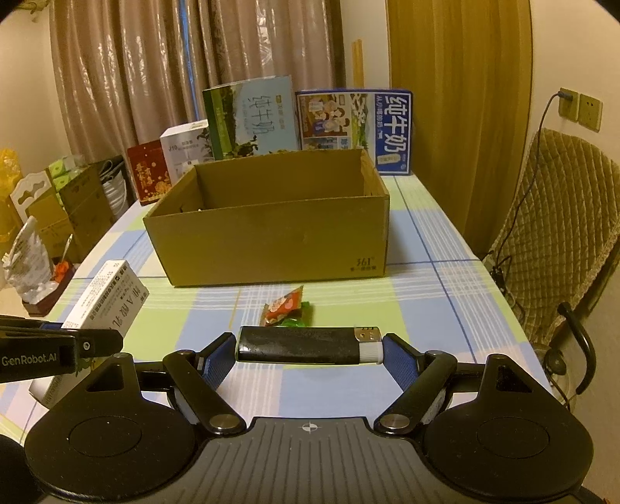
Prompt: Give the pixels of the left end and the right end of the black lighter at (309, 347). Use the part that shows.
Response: (236, 346) and (382, 345)

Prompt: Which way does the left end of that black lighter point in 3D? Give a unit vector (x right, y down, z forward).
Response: [-1.00, 0.01, -0.01]

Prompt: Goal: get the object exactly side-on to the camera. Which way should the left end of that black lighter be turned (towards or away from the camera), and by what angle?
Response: 0°.

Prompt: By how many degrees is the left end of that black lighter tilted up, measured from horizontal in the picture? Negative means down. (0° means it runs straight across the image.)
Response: 0

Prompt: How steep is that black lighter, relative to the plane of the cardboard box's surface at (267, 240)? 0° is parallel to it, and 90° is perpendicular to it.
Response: 1°.

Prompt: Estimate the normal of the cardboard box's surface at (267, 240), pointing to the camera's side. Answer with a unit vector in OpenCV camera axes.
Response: [-0.01, 0.61, -0.80]

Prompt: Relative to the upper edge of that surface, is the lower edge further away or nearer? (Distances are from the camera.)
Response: Further away.

